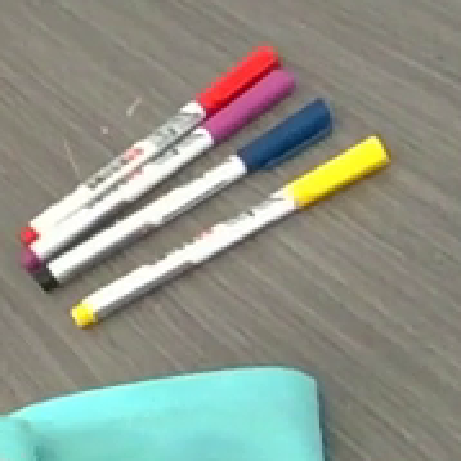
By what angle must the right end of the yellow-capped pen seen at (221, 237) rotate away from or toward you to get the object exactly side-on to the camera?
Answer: Turn it 7° toward me
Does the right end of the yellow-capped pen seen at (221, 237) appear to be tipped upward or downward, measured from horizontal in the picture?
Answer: Upward
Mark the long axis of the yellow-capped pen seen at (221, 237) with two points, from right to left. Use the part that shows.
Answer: (386, 146) and (73, 318)
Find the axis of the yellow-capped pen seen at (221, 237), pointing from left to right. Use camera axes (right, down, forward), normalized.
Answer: [0.85, -0.51, 0.13]
